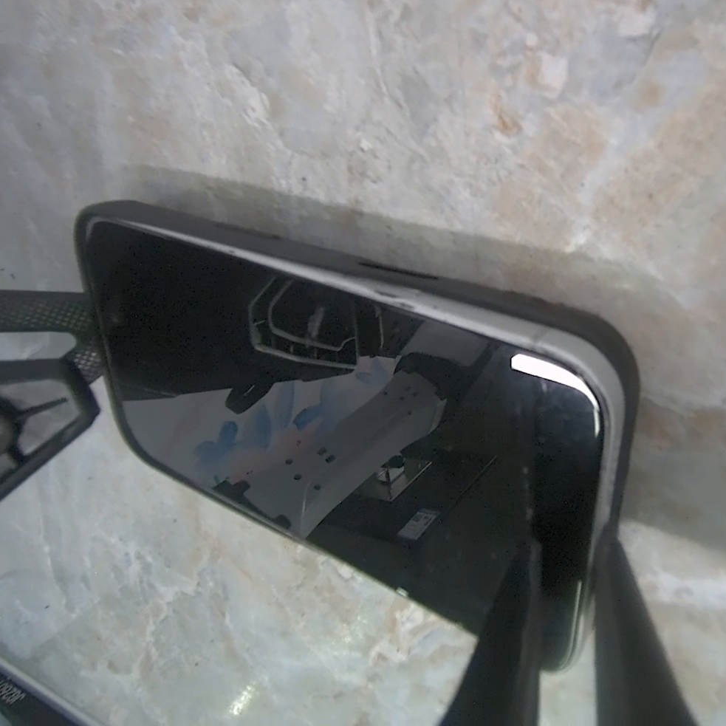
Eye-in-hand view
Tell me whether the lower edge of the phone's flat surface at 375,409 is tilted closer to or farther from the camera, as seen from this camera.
Farther from the camera.
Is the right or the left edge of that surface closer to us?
The right edge.
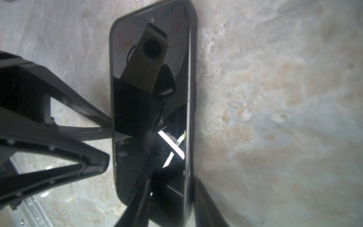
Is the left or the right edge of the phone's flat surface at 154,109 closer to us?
The right edge.
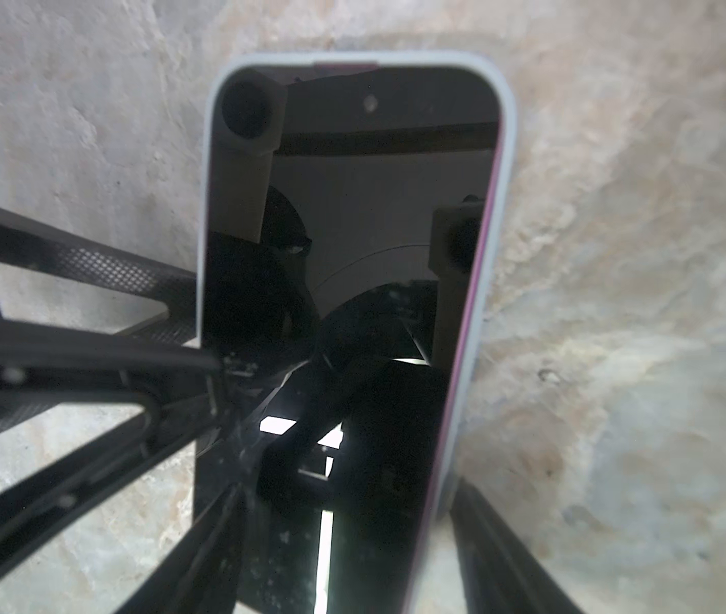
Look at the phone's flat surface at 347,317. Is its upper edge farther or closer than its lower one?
Closer.
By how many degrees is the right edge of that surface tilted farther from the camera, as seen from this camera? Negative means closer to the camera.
-17
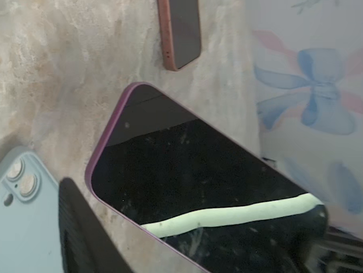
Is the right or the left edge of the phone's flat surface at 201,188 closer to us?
The left edge.
